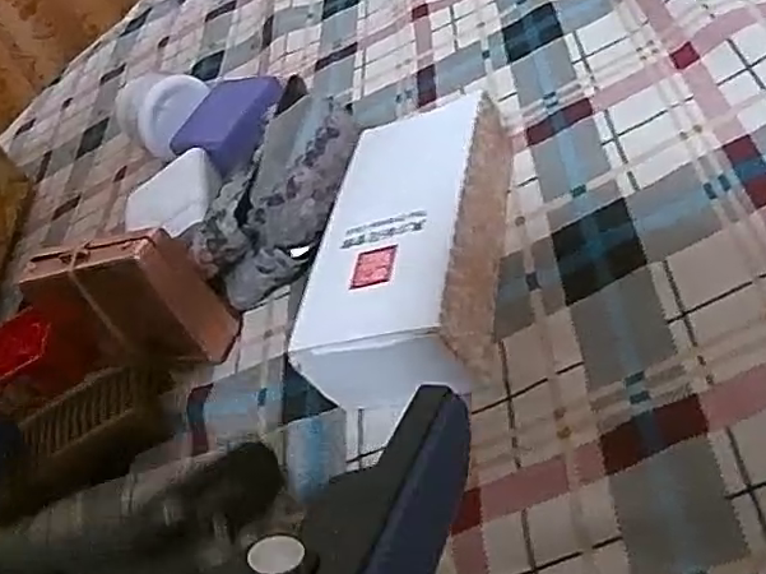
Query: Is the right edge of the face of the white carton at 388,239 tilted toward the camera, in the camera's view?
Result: Yes
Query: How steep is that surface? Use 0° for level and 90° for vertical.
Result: 2°
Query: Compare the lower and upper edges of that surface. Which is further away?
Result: Upper
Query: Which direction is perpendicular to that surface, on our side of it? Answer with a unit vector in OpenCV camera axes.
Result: x=-0.53, y=-0.58, z=-0.62
